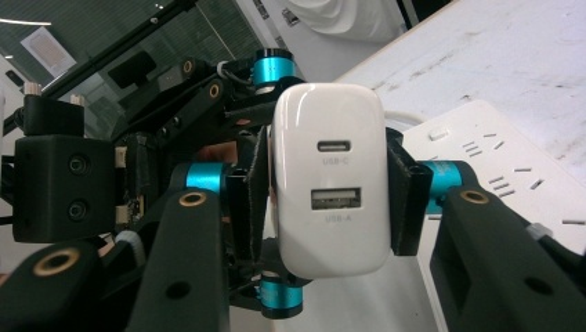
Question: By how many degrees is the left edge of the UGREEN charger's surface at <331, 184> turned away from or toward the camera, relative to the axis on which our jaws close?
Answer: 5° toward

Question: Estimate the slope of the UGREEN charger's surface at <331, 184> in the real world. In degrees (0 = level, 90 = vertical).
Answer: 66°

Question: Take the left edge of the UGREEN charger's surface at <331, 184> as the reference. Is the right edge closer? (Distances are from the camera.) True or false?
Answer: False

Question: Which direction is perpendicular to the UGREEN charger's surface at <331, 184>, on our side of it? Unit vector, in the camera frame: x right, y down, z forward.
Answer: [0.09, -0.04, -1.00]

